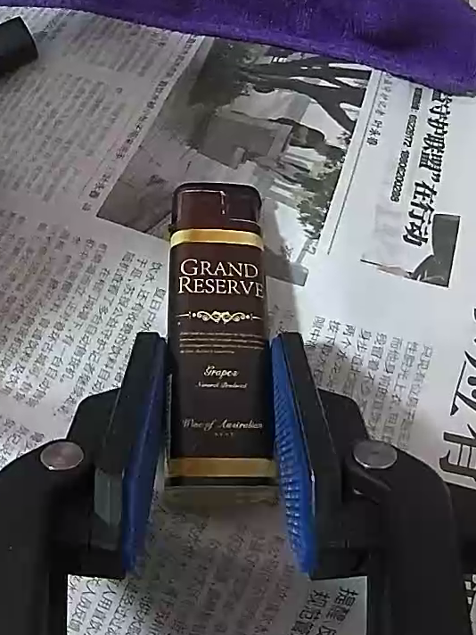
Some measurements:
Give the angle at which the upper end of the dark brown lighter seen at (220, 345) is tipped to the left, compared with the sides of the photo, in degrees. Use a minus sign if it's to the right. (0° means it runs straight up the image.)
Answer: 1
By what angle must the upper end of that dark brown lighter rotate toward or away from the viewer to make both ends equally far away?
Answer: turn it 22° toward the viewer
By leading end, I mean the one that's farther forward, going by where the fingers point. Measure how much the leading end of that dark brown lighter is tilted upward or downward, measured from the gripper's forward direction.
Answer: 42° upward
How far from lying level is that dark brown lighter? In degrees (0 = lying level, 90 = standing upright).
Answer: 0°
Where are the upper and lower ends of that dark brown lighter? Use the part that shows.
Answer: (218, 183) and (222, 506)
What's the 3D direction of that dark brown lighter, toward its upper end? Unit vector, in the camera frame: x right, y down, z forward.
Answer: x=-0.02, y=-0.92, z=0.38
